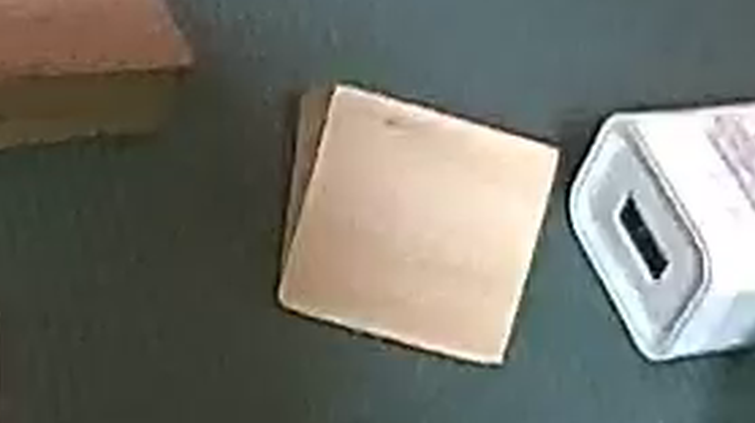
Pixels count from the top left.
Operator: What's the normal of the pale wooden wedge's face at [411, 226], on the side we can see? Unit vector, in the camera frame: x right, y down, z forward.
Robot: [0.21, 0.07, -0.97]
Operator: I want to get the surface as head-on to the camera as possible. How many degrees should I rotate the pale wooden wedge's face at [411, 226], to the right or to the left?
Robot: Turn it left by 13°.
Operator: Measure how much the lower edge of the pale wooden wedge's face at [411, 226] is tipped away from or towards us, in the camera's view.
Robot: Away by 5°.
